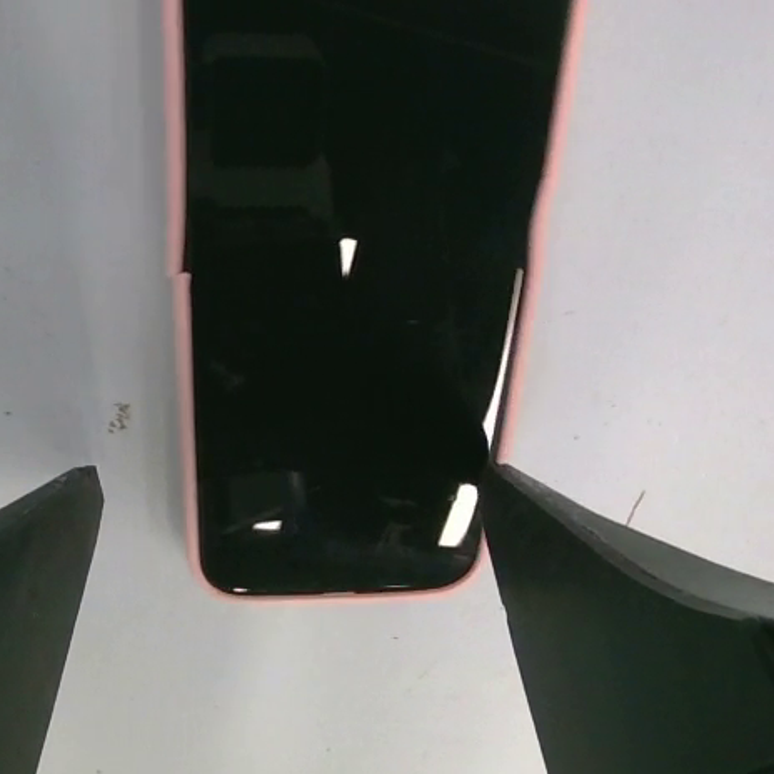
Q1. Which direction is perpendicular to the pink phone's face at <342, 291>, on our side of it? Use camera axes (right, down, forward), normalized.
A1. x=0.23, y=0.36, z=-0.90

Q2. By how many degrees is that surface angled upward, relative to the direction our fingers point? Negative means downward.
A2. 28

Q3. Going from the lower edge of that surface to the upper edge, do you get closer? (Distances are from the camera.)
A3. Yes

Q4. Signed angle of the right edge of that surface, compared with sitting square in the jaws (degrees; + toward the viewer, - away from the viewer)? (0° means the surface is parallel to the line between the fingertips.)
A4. -6

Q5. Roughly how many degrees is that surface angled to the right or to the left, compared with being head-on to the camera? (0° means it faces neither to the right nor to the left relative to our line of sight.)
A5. 10° to the right

